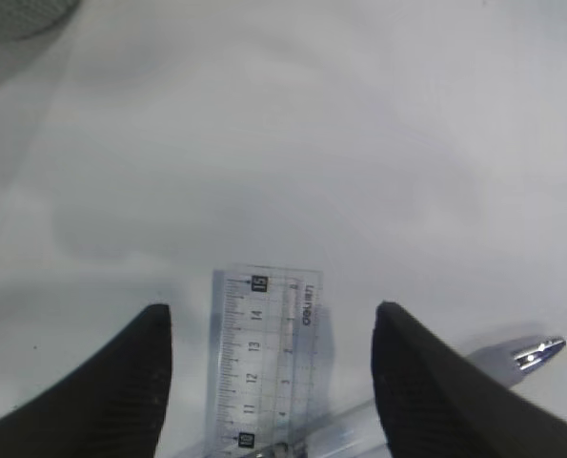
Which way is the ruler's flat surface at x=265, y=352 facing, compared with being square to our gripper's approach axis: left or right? Left
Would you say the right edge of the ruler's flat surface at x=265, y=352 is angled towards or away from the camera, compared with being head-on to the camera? Towards the camera
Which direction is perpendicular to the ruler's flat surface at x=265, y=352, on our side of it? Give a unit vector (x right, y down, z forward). x=-0.11, y=-0.02, z=-0.99
